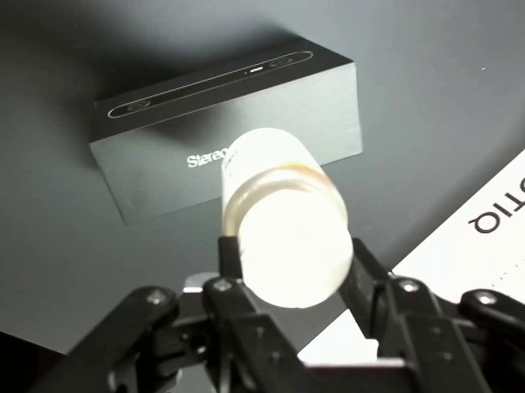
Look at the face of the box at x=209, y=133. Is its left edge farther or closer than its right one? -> closer
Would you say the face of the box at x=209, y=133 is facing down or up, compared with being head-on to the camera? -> down
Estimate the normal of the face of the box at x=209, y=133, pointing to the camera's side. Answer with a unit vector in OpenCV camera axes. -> x=0.28, y=0.47, z=-0.83
